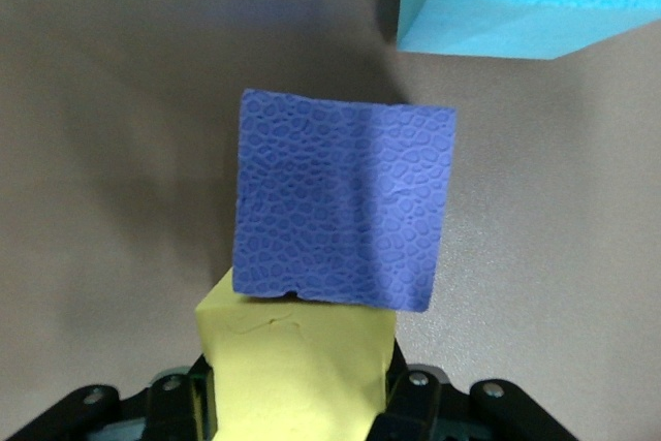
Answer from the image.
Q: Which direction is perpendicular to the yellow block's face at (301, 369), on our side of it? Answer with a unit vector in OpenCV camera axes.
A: [-0.02, 0.19, -0.98]
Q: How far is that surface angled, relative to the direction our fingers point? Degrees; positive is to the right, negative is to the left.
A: -1
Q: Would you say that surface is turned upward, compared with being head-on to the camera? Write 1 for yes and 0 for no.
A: 0
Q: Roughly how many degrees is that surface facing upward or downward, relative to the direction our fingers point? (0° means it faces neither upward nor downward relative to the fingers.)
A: 0°
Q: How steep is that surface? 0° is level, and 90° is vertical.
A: 1°
